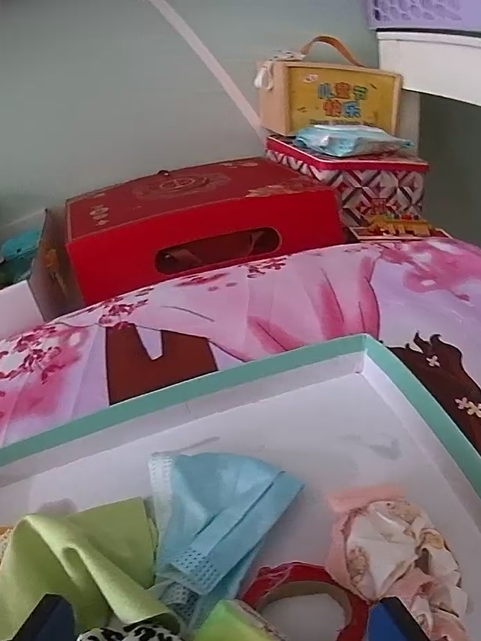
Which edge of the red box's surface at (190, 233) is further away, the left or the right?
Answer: Right
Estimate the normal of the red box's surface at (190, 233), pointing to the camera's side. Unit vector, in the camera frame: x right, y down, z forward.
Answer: (0.31, 0.18, -0.93)
